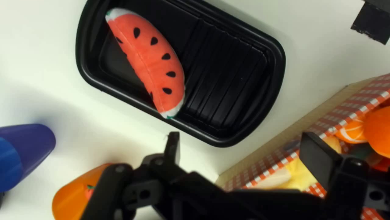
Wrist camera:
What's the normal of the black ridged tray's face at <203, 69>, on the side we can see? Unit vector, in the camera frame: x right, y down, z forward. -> [-0.07, 0.21, -0.97]
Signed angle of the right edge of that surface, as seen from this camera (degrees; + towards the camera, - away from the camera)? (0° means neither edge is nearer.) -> 2
